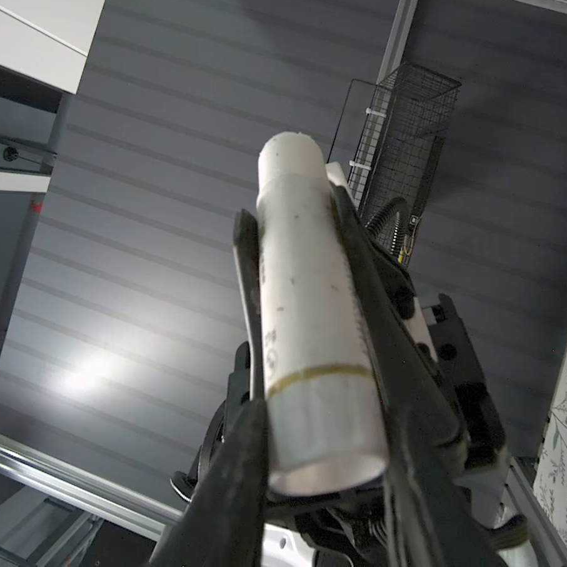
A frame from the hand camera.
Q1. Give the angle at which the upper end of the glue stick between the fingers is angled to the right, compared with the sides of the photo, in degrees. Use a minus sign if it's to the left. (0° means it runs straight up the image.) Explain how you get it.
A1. Ends: upper (285,132); lower (332,493)
Result: -7

